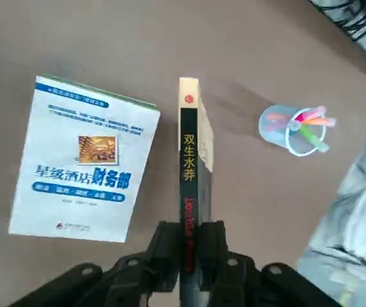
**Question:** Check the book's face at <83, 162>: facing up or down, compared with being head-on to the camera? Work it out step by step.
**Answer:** Normal (right, down, forward): (0.27, 0.29, -0.92)
Result: down

